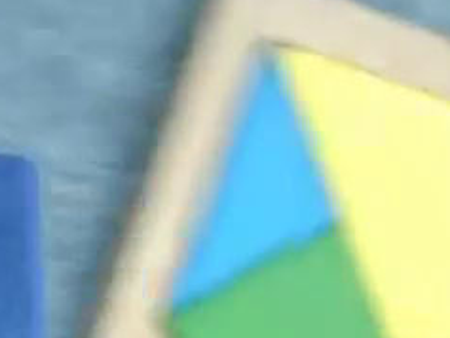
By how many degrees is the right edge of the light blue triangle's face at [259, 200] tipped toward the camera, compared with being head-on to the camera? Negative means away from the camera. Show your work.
Normal (right, down, forward): (0.35, 0.03, -0.94)
Result: -23

